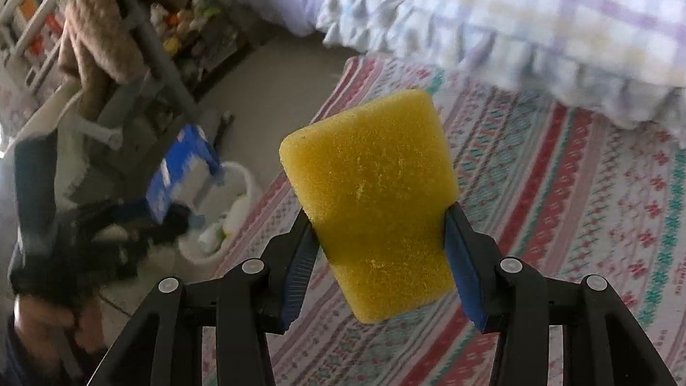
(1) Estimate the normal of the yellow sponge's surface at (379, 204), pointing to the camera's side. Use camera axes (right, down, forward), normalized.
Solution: [-0.03, 0.25, -0.97]
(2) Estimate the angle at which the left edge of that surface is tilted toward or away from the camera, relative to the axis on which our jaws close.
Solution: 5° toward.
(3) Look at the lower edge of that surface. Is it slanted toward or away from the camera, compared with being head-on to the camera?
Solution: Away.
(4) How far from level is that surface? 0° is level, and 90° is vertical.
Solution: 51°.
